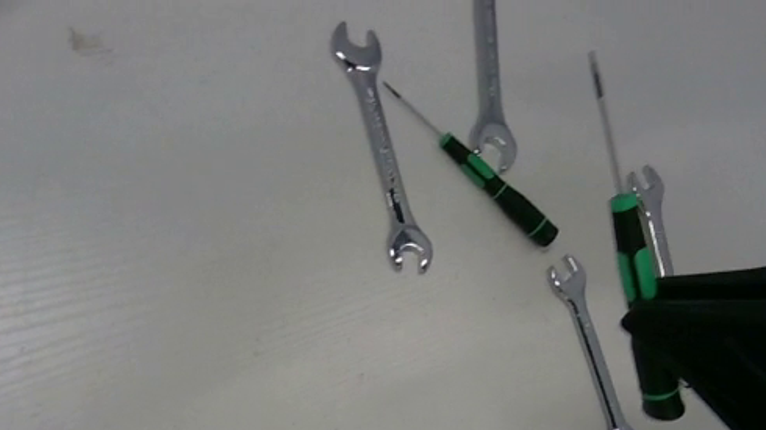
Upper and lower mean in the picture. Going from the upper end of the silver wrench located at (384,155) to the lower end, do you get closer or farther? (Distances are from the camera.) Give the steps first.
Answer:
Ends: lower (416,274); upper (348,20)
Axis, upper to lower (right, down, forward): (0.25, 0.93, -0.27)
Result: closer
